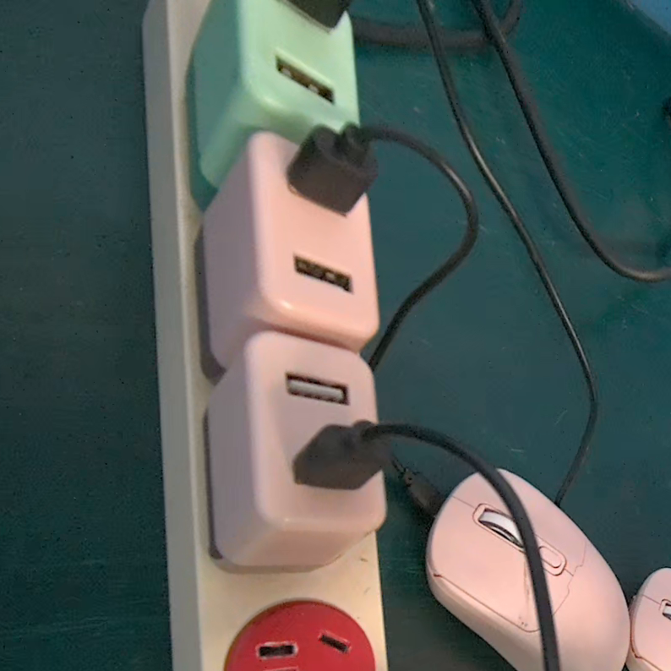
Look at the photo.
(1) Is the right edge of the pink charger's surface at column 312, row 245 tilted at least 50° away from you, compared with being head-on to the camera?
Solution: no
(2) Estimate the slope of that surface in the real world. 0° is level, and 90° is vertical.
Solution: 1°
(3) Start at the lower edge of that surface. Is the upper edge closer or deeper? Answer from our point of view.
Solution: deeper
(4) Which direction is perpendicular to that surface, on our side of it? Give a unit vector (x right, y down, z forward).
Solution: (0.38, -0.39, -0.84)
